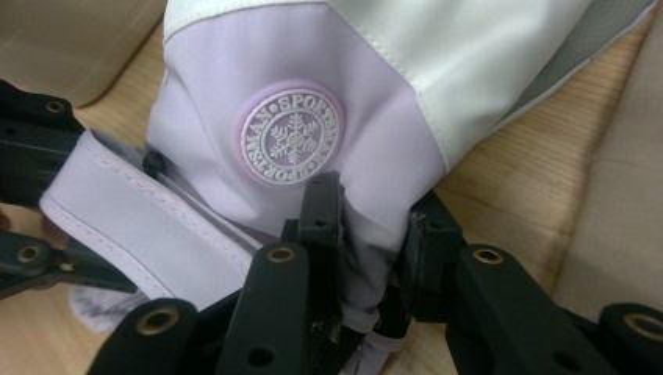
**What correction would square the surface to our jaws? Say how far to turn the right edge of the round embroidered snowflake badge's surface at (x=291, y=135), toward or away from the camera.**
turn it toward the camera by 9 degrees

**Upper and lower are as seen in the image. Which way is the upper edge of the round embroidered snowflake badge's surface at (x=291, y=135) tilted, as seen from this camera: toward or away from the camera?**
toward the camera

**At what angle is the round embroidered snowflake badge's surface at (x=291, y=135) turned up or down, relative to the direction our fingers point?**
down by 10 degrees

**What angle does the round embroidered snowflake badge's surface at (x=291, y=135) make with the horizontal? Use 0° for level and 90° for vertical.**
52 degrees

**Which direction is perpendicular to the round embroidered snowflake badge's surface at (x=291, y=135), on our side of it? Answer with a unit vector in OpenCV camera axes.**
(0.16, 0.45, -0.88)

